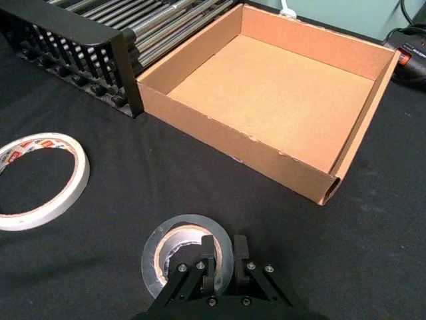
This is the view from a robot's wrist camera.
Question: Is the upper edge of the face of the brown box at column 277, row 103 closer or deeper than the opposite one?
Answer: deeper

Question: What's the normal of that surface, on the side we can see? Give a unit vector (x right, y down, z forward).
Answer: x=-0.01, y=-0.60, z=-0.80

